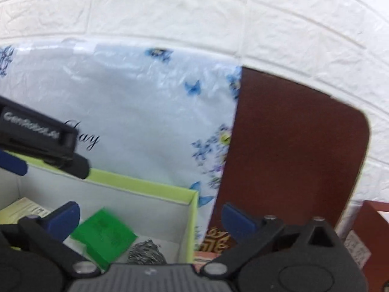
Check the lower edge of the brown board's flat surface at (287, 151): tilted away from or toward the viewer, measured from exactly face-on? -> Away.
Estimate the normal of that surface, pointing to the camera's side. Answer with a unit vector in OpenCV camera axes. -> [-0.03, 0.24, -0.97]
